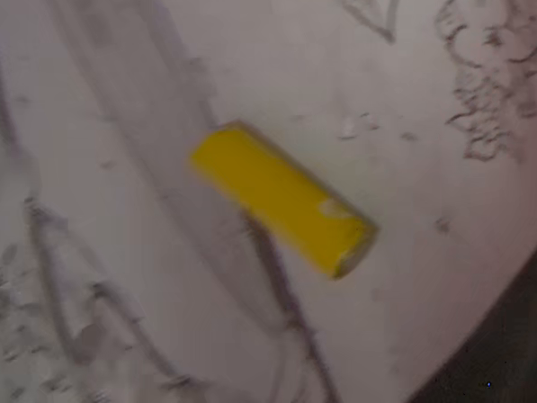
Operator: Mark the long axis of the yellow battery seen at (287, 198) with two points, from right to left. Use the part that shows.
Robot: (359, 261) and (212, 133)
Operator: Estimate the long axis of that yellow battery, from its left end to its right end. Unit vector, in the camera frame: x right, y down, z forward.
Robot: x=0.64, y=0.64, z=-0.43
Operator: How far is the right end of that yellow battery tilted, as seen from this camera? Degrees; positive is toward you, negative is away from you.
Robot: 25
